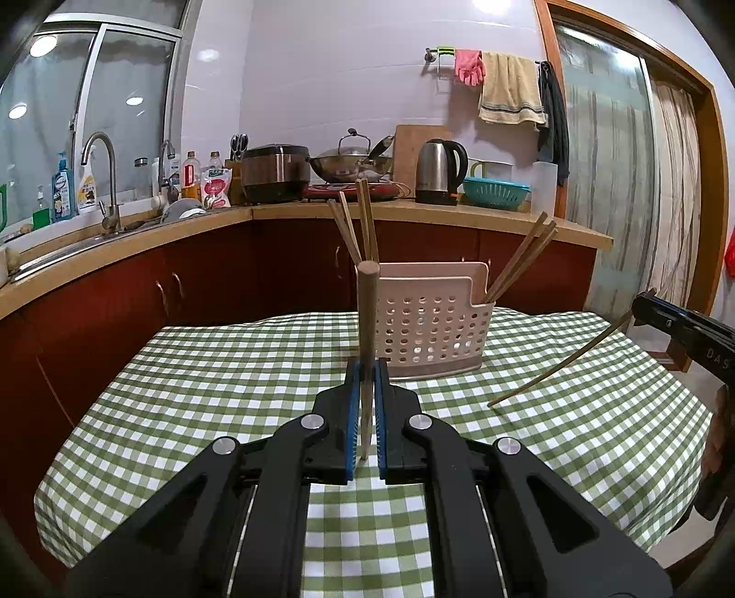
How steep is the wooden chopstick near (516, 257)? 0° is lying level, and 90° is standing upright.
64°.

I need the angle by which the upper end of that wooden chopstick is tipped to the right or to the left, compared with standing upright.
26° right.

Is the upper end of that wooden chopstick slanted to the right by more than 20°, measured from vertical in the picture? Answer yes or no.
Yes.

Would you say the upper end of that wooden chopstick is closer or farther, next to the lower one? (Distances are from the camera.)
Closer.

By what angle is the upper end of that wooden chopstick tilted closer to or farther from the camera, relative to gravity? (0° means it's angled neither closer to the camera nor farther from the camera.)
5° closer.

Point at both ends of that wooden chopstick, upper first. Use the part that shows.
(546, 212) and (484, 302)

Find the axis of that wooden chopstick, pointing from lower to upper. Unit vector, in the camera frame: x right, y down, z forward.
(0.34, -0.71, -0.61)

